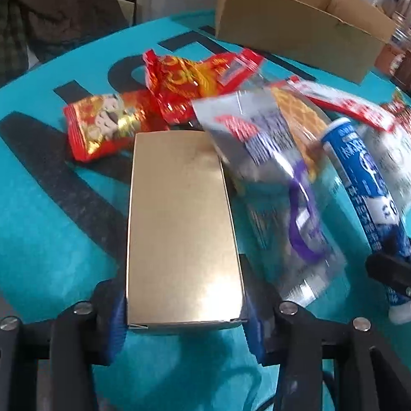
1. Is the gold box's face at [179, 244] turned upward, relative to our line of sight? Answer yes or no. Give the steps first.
Normal (right, down, forward): x=0.12, y=-0.54, z=-0.83
Result: Yes
